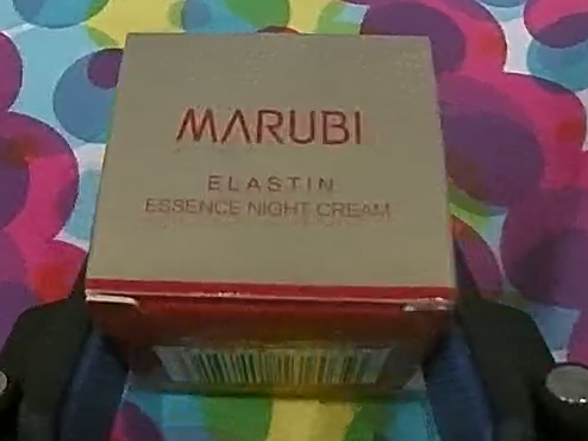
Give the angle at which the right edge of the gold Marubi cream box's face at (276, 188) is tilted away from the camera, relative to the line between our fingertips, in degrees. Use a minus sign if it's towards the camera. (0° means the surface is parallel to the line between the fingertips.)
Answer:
0
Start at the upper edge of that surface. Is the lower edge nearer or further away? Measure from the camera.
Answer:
Nearer
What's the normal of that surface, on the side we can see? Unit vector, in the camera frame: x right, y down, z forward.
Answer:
x=0.02, y=-0.43, z=-0.90
